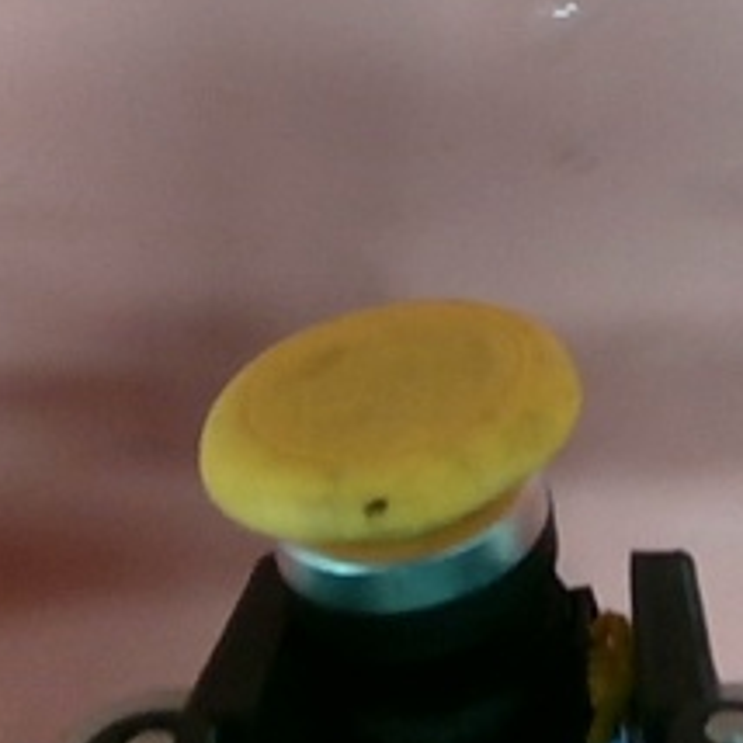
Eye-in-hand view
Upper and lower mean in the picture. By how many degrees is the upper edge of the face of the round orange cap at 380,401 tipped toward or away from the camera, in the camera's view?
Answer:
Away by 56 degrees
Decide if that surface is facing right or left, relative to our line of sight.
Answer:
Left
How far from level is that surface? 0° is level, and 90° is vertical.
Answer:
86 degrees
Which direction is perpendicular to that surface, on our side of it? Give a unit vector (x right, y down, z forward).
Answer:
[-0.18, -0.83, -0.53]
